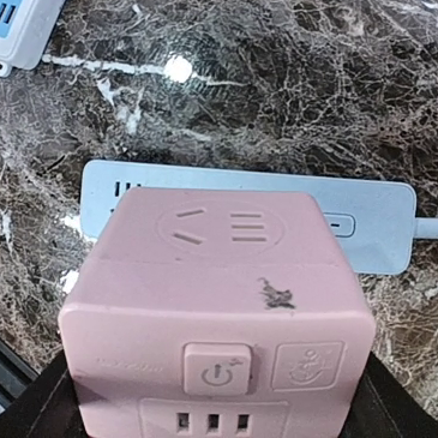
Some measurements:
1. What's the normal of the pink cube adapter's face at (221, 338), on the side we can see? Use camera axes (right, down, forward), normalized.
(0.01, 0.38, -0.92)
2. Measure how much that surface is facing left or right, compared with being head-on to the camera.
1 deg right
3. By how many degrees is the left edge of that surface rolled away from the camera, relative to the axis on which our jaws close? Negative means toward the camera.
0
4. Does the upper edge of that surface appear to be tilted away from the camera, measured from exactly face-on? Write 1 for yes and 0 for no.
0
